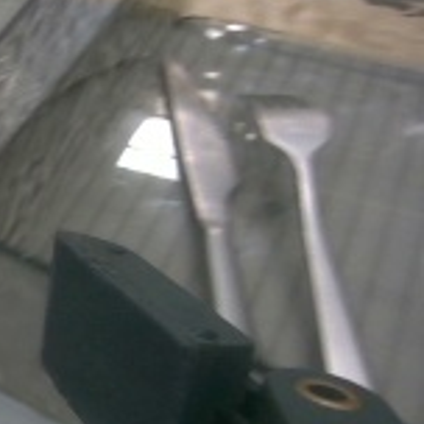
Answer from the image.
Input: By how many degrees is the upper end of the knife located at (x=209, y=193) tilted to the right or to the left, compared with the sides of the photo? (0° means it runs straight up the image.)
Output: 11° to the left.
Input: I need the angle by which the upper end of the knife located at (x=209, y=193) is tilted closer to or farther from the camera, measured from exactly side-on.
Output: 45° farther from the camera.
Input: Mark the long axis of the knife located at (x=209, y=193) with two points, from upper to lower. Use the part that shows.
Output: (x=181, y=58) and (x=236, y=331)
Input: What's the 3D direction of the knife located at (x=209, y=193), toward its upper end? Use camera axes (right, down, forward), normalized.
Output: [-0.13, -0.73, 0.67]
